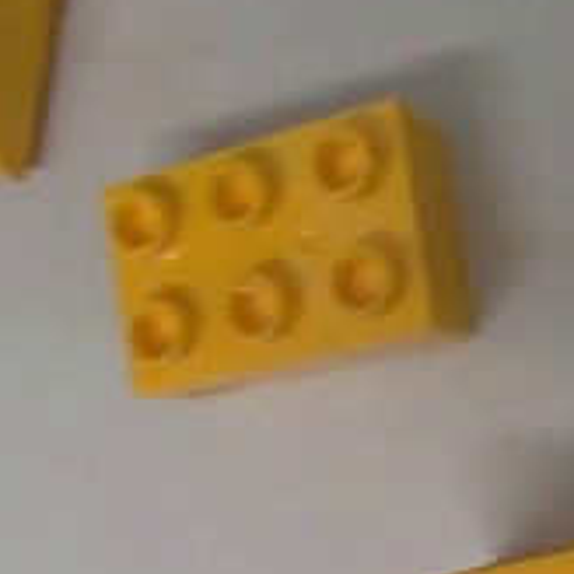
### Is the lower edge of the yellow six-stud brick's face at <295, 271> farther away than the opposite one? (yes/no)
No.

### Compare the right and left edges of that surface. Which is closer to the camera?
Right.

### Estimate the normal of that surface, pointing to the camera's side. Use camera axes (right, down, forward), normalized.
x=-0.41, y=-0.13, z=-0.90

